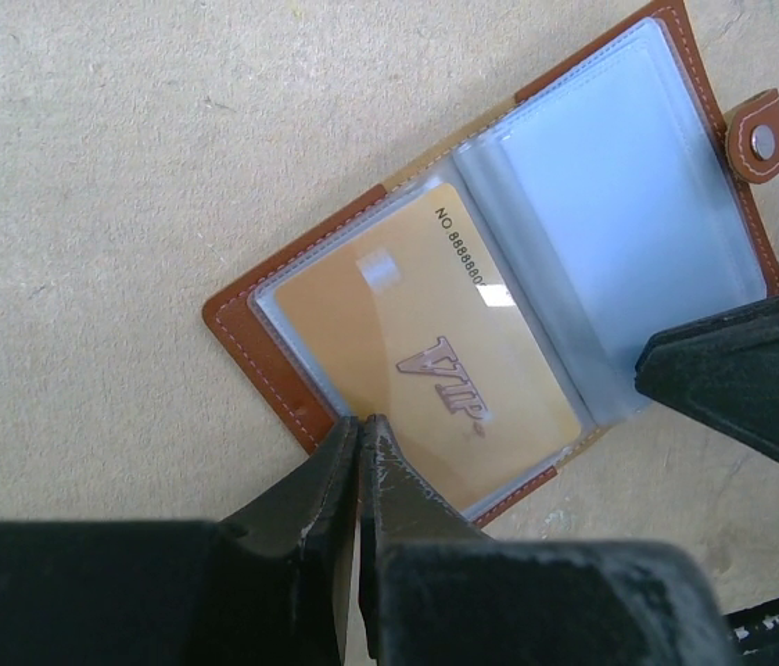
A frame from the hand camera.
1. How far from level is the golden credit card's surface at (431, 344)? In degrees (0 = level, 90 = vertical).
9°.
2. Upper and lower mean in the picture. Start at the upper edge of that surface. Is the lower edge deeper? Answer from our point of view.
Yes.
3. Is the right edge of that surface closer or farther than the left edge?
Farther.
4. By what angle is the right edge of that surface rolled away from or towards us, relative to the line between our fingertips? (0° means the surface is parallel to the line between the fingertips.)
Away by 10°.
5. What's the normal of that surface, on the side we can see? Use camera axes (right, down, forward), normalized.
x=0.18, y=0.19, z=-0.96
